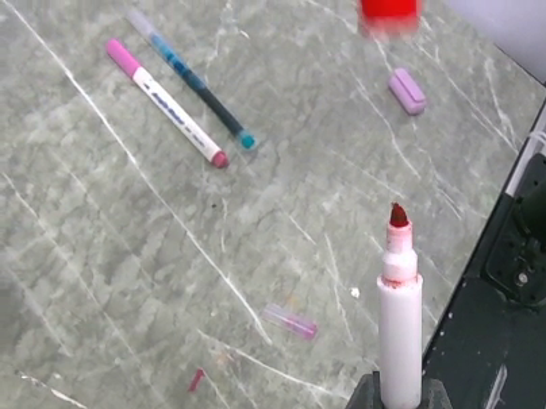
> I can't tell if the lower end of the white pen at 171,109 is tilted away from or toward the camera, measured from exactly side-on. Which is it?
toward
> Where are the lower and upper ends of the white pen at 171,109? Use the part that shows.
226,166 and 108,42
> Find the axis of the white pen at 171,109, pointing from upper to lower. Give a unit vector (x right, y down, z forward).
(0.65, 0.70, -0.31)
